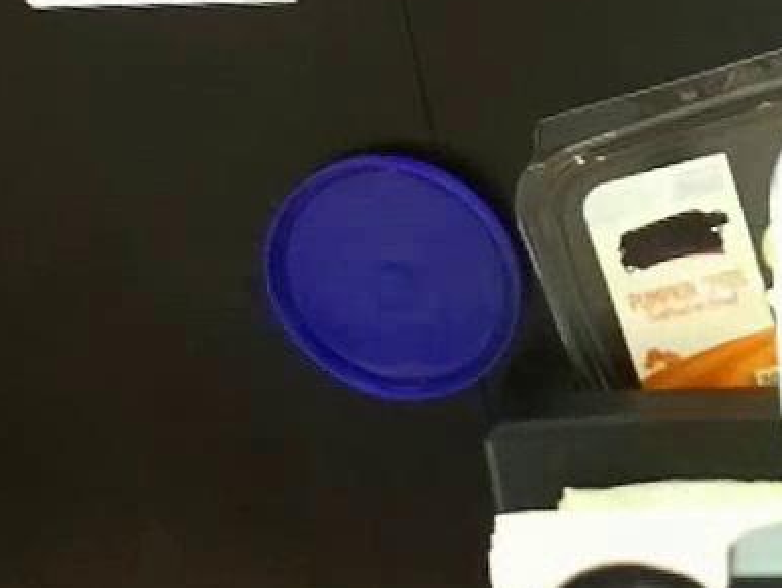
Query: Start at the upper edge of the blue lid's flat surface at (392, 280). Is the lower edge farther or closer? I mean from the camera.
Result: Farther
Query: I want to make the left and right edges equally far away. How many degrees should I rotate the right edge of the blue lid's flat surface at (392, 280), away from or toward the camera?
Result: Turn it away from the camera by 18 deg
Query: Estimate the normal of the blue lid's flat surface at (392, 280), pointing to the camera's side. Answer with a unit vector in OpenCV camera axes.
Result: (-0.29, 0.39, -0.87)
